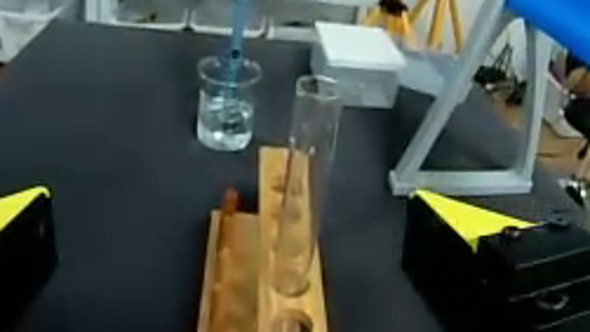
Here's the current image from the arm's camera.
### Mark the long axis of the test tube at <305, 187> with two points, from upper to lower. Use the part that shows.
<323, 77> and <284, 295>

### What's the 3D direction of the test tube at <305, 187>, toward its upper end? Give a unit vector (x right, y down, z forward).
x=0.12, y=-0.81, z=-0.57

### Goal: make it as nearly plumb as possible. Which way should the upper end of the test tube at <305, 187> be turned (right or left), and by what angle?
Turn it 1 degree right.

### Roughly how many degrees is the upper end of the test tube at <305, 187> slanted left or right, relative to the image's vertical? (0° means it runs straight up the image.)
10 degrees right.

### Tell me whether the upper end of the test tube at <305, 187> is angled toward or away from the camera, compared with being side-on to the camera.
Toward.

